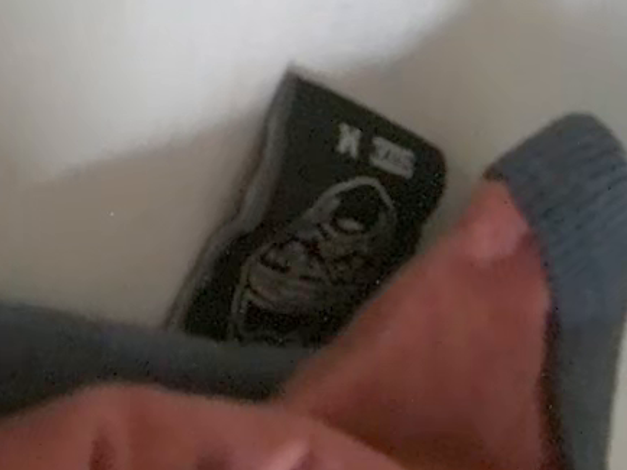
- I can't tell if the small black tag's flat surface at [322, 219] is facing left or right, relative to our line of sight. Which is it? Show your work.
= Normal (right, down, forward): [0.65, 0.38, -0.66]
Result: Right
